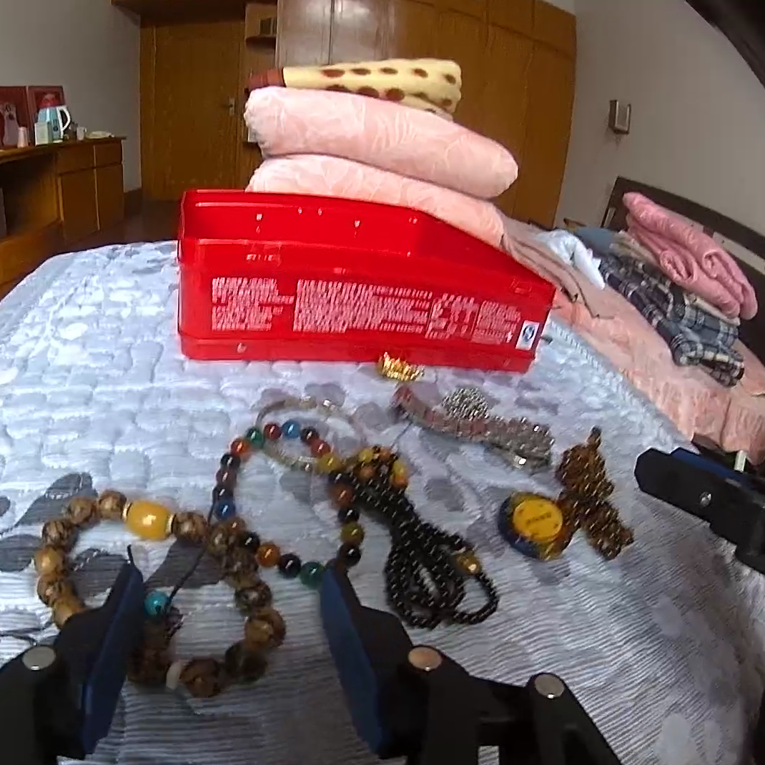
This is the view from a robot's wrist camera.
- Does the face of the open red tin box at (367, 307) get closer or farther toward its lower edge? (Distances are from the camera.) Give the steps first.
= Normal (right, down, forward): x=0.34, y=0.53, z=-0.78
Result: Farther
